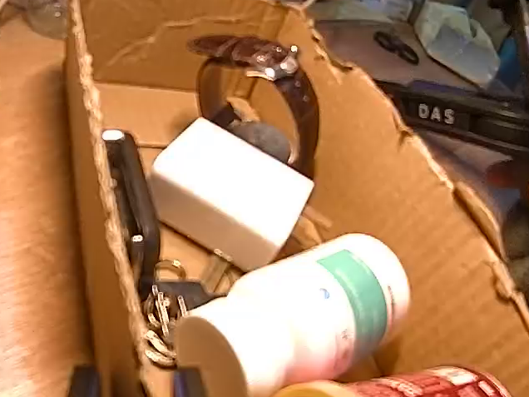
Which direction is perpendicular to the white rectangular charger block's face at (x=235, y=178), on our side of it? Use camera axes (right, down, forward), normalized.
x=0.39, y=-0.66, z=-0.64

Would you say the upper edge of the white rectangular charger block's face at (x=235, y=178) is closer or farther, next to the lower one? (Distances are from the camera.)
Farther

